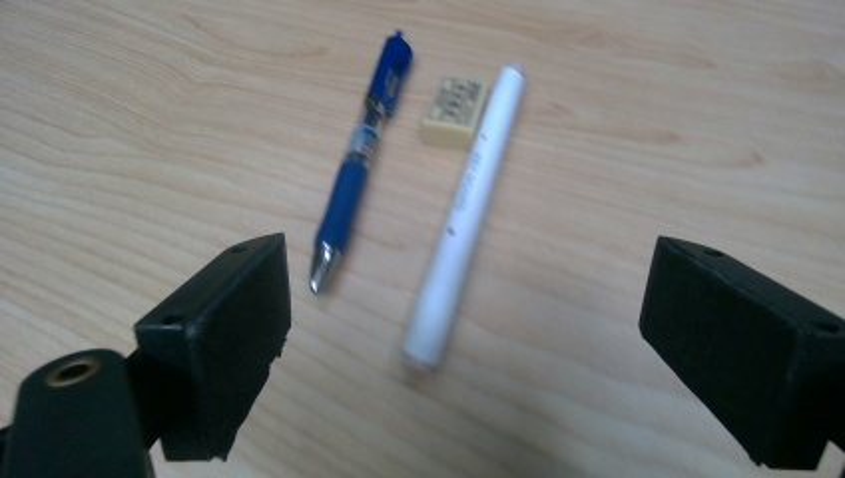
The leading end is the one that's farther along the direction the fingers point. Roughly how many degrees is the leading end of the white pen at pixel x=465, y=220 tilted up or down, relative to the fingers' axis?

41° up.

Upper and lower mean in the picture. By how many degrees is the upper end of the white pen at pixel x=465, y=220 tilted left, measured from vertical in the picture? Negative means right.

-18

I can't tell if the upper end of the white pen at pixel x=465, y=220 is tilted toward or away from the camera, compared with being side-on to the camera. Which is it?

Away.

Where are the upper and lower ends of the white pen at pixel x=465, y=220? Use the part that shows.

x=516, y=67 and x=416, y=367

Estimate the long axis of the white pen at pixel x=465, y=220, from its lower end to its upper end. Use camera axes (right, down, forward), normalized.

[0.31, -0.81, 0.49]

